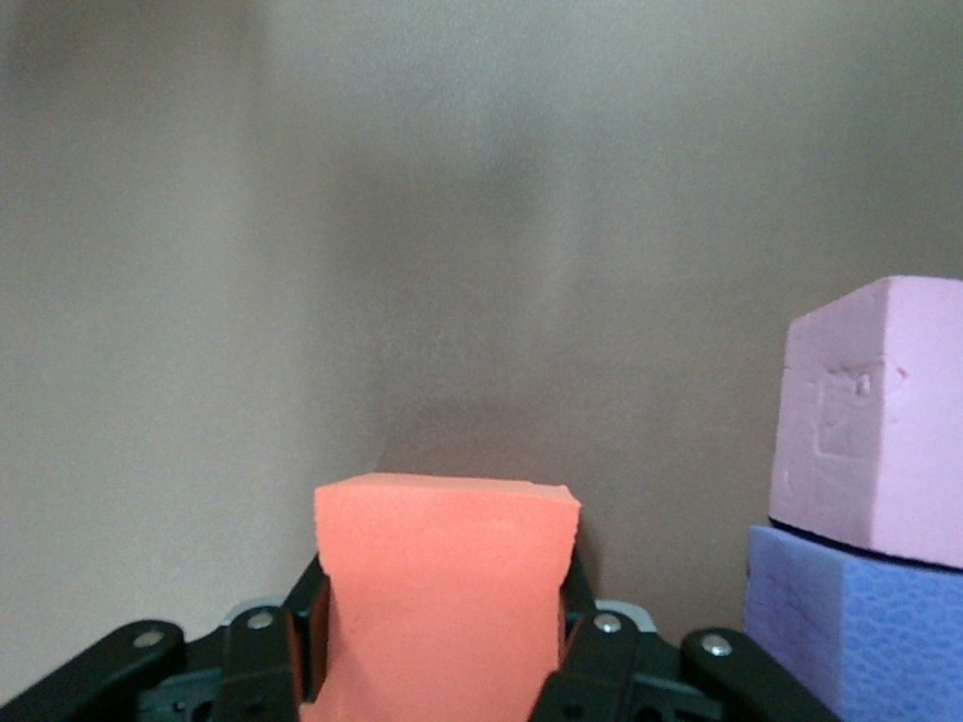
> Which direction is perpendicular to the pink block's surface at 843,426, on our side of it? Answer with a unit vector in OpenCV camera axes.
[-0.99, -0.14, 0.10]
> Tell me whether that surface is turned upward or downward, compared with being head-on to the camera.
Up
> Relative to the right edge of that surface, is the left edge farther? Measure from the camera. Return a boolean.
True
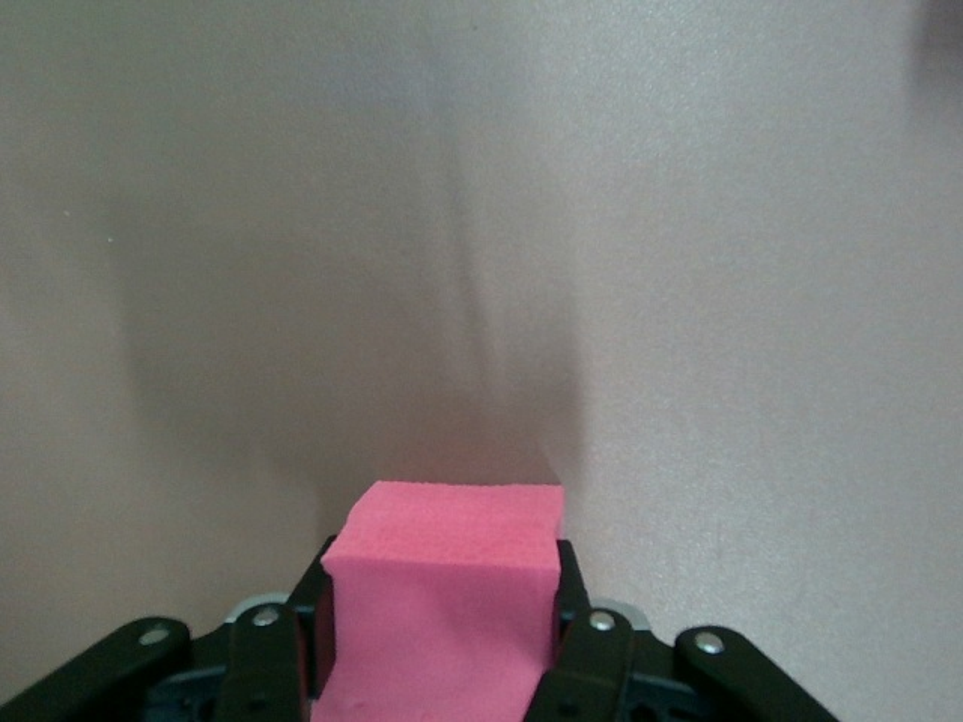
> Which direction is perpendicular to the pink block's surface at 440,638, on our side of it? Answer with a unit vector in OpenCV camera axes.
[-0.11, 0.10, -0.99]
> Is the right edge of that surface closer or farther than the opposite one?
Closer
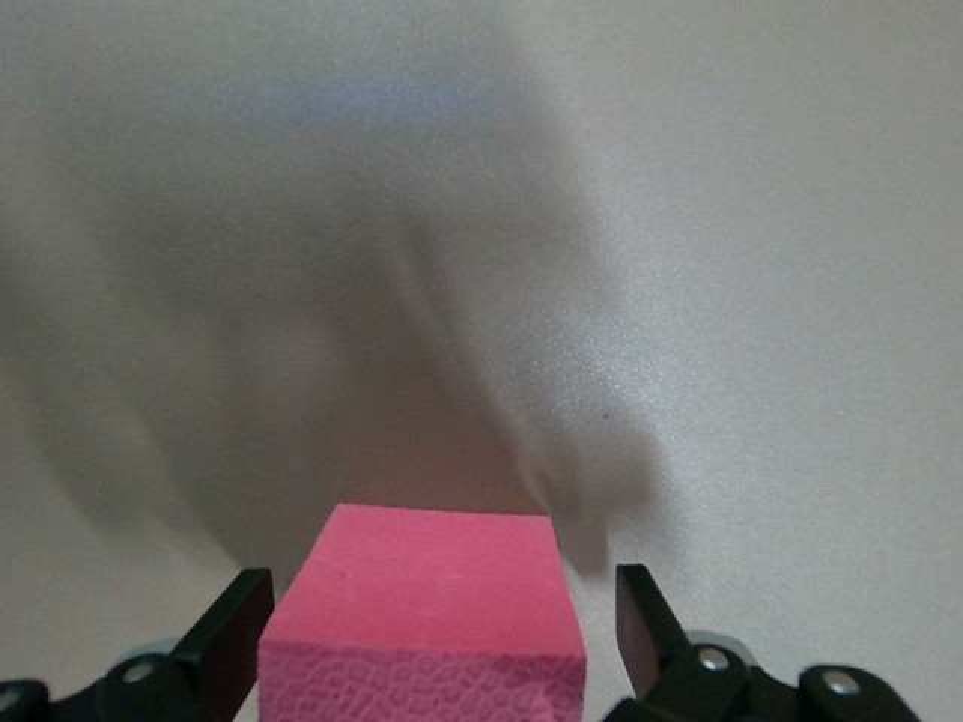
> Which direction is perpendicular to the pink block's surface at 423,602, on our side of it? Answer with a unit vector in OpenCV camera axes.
[0.09, -0.98, -0.16]
